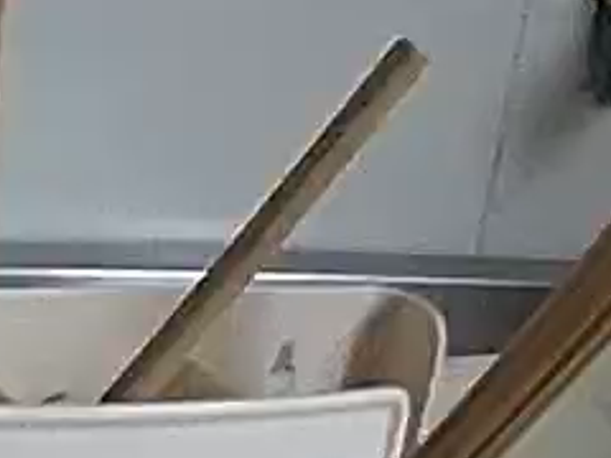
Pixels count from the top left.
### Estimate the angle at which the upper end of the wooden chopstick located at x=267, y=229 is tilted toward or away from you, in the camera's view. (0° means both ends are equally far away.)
Toward by 8°.

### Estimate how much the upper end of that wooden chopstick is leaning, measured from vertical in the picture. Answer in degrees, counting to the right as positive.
39

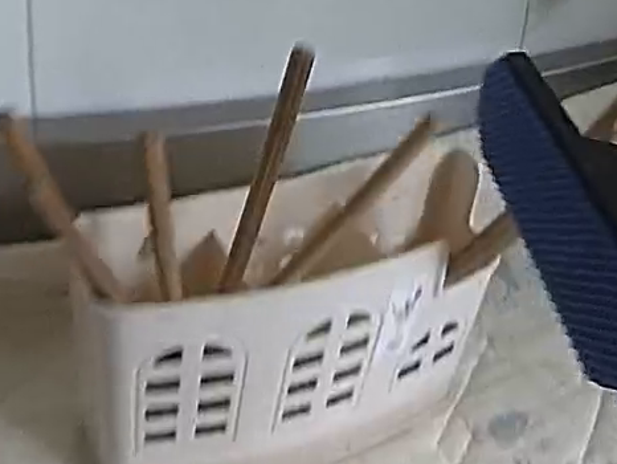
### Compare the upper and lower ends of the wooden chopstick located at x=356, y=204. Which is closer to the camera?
Upper.

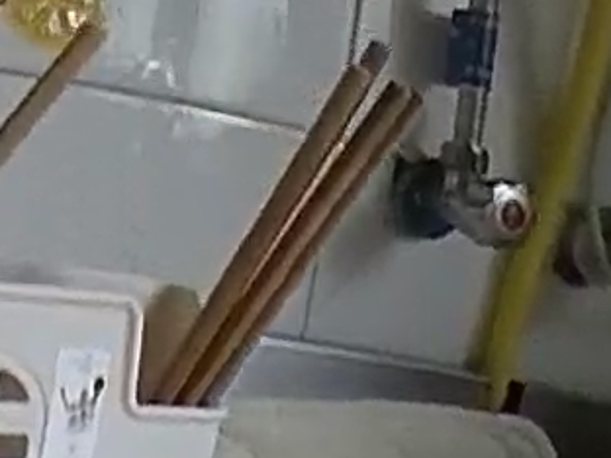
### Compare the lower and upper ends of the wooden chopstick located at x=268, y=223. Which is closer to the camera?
Upper.

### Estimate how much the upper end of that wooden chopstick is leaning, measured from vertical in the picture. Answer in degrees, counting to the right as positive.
32

